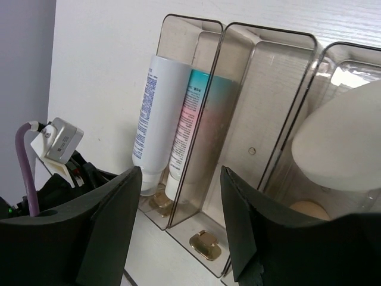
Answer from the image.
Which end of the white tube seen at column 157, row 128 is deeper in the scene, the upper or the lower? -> The lower end
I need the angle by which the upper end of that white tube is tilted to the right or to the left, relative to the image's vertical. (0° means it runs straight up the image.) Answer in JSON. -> {"direction": "right", "degrees": 11}
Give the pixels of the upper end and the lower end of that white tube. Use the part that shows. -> column 169, row 59 and column 144, row 195
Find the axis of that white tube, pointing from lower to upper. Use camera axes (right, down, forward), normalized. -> [0.23, -0.90, -0.36]
